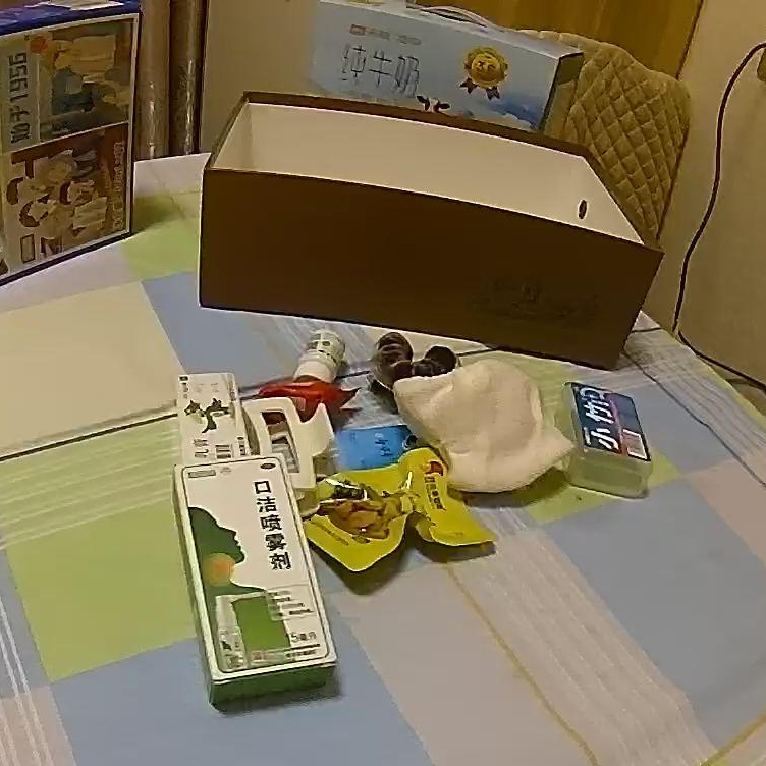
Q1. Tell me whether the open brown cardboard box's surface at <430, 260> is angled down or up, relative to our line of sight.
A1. Down

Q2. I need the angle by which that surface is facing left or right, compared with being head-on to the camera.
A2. Right by 4 degrees

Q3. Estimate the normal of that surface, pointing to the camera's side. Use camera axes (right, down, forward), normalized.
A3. (0.02, 0.60, -0.80)

